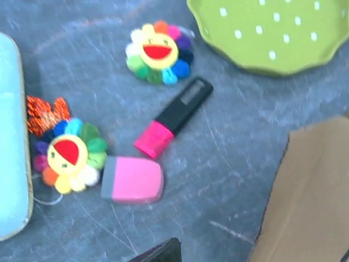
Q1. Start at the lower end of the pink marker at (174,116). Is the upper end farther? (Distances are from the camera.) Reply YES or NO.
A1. YES

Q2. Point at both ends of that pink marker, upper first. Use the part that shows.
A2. (206,80) and (143,153)

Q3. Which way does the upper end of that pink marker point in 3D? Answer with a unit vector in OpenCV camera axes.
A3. x=0.61, y=-0.72, z=0.32

